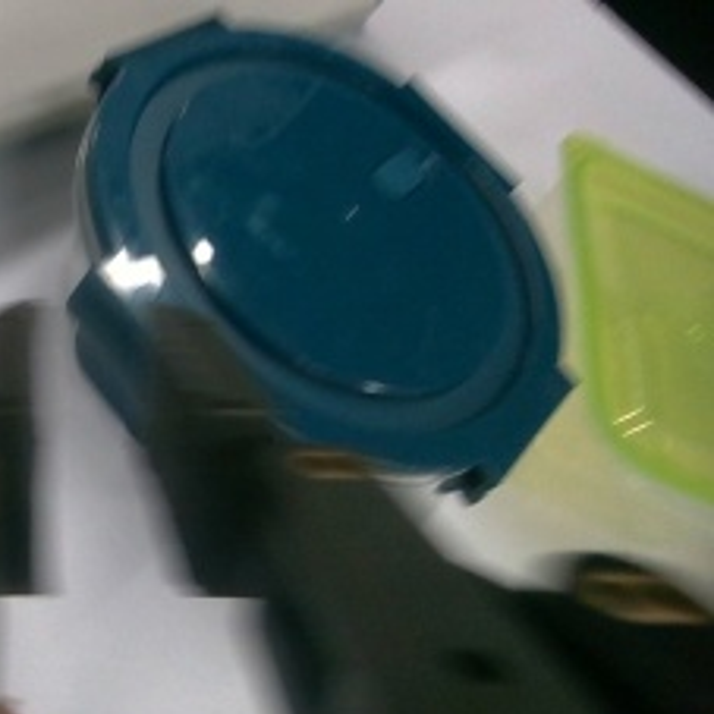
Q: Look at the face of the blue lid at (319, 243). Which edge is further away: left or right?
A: The right edge.
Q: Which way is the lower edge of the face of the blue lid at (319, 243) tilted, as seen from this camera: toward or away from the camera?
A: Toward the camera.
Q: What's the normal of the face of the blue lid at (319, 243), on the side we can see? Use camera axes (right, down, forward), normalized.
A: (0.60, -0.43, -0.67)
